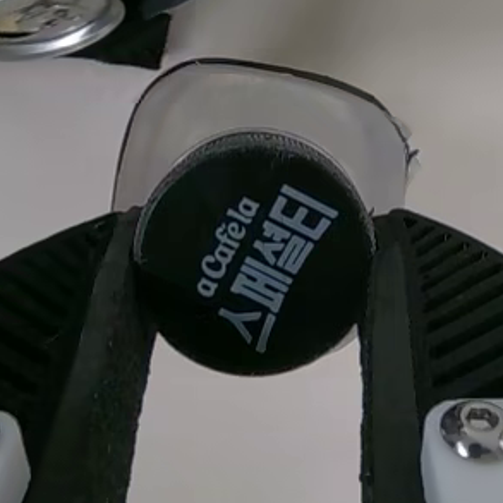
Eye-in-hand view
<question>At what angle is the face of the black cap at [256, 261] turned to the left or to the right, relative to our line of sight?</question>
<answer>to the left by 5 deg</answer>
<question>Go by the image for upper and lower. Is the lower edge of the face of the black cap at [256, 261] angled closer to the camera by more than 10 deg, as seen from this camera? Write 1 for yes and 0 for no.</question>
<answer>0</answer>
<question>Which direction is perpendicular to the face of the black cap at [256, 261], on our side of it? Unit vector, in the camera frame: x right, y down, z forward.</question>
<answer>x=-0.08, y=0.32, z=-0.94</answer>
